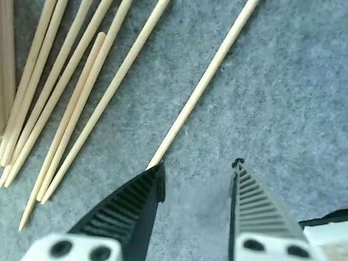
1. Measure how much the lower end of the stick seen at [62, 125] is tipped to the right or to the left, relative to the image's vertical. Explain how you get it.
Ends: lower [19, 230]; upper [102, 32]
Result: left by 23 deg
